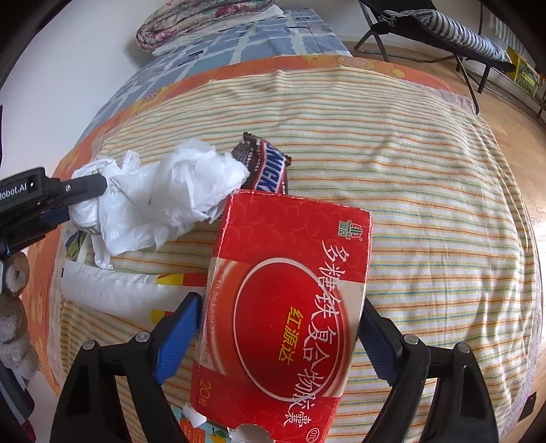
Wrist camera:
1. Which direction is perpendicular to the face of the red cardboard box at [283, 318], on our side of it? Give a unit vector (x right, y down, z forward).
x=-0.13, y=-0.29, z=-0.95
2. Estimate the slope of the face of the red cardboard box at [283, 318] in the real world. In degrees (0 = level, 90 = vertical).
7 degrees.
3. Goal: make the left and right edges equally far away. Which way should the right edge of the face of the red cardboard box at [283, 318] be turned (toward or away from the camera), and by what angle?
Turn it 5 degrees away from the camera.
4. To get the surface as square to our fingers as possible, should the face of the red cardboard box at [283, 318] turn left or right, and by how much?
Turn it 8 degrees right.
